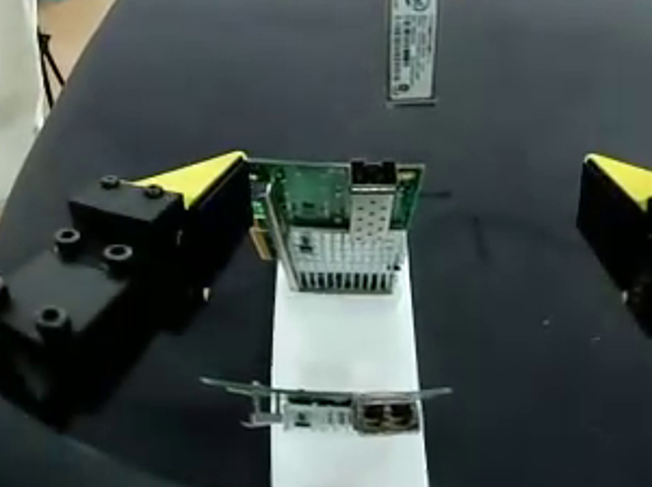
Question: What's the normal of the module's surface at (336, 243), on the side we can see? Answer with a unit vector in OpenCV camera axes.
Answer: x=-0.06, y=0.90, z=-0.43

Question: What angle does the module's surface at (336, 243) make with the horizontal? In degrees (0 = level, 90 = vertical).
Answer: 87 degrees

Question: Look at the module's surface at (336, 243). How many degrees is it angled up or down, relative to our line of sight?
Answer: 64 degrees down

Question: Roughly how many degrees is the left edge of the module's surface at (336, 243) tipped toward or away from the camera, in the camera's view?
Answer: 6 degrees away

